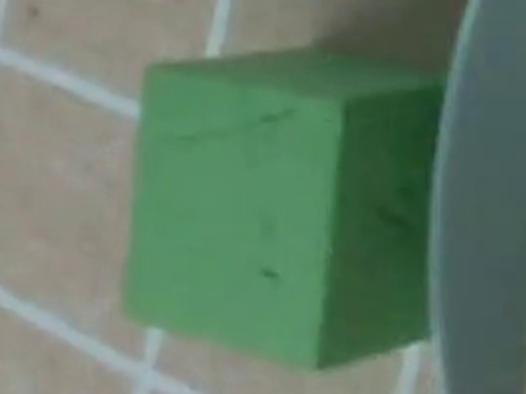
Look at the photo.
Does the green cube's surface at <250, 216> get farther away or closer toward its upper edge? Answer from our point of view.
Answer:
closer
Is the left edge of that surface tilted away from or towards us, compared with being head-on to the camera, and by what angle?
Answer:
away by 42°
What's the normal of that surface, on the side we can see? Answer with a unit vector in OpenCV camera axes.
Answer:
(-0.66, 0.14, -0.74)
